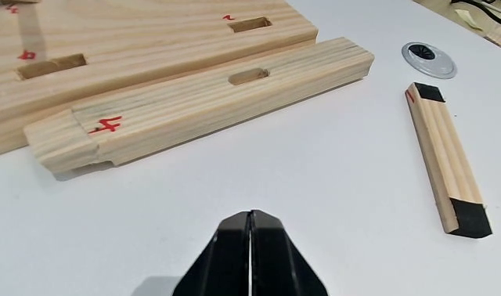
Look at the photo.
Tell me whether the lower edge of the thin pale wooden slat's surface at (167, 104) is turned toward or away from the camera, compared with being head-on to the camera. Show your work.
Normal (right, down, forward): [0.17, -0.58, -0.80]
Result: Toward.
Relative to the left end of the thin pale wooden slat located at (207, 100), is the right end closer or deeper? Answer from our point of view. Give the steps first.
Ends: right (372, 51); left (33, 152)
Axis, left to right (right, down, forward): [0.85, -0.33, 0.42]
Result: Deeper.
